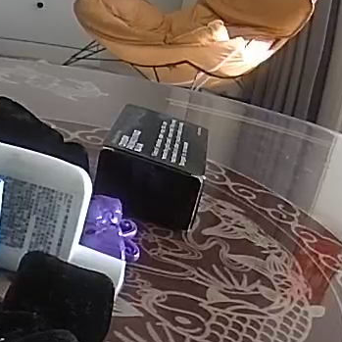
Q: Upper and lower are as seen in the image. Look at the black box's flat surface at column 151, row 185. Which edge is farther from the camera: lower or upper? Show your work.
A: Normal (right, down, forward): x=-0.07, y=0.32, z=-0.94
Result: lower
